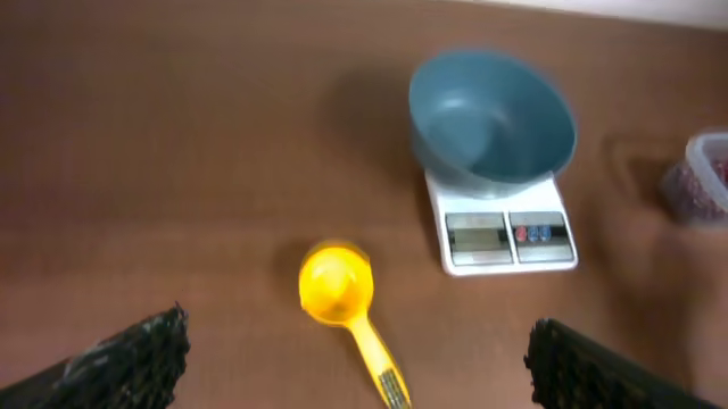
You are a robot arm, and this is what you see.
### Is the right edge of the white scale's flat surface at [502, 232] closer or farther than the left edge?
farther

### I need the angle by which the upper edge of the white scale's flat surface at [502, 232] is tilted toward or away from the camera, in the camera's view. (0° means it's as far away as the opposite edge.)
20 deg away

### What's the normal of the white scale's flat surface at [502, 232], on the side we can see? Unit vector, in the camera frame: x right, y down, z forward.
(0.19, -0.36, -0.92)

